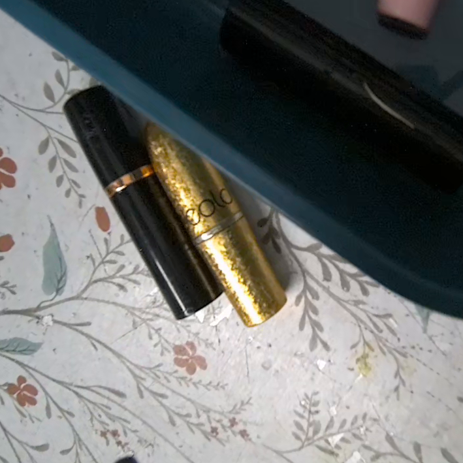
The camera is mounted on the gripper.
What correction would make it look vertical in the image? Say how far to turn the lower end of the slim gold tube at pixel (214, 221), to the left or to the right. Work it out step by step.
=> Ends: lower (270, 316); upper (155, 119)
Result: turn it left by 30°
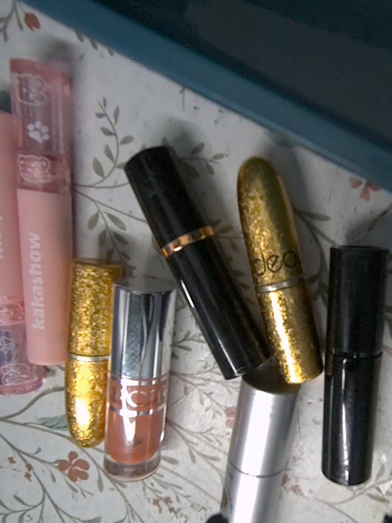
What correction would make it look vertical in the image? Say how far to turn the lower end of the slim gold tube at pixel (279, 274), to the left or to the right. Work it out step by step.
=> Ends: lower (302, 382); upper (254, 157)
Result: turn it left by 12°
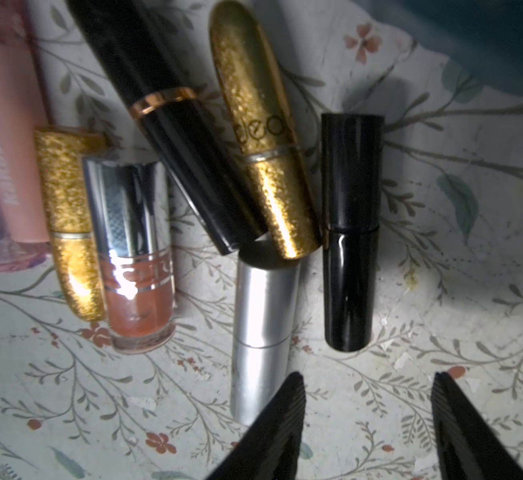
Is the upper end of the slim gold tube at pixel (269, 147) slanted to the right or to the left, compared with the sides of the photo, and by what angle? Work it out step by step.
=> Ends: upper (225, 0); lower (302, 257)
Result: left by 17°
